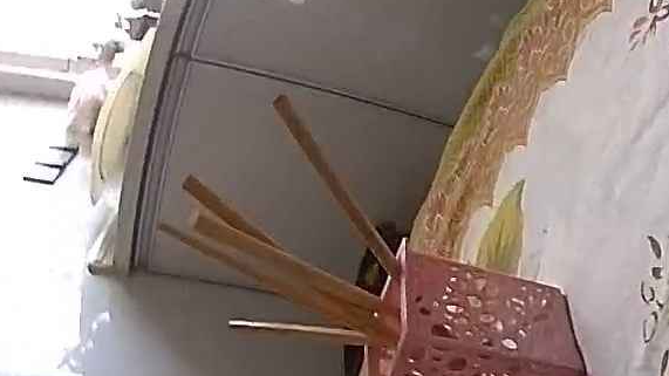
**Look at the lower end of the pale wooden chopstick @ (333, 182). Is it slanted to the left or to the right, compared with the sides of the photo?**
to the right

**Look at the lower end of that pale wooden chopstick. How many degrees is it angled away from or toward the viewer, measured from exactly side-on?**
toward the viewer by 2°

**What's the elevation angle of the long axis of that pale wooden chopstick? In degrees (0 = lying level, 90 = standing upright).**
51°

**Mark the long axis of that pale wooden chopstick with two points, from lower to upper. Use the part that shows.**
(392, 268) and (277, 97)

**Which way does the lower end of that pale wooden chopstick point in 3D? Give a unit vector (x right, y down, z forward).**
x=0.60, y=0.80, z=-0.04

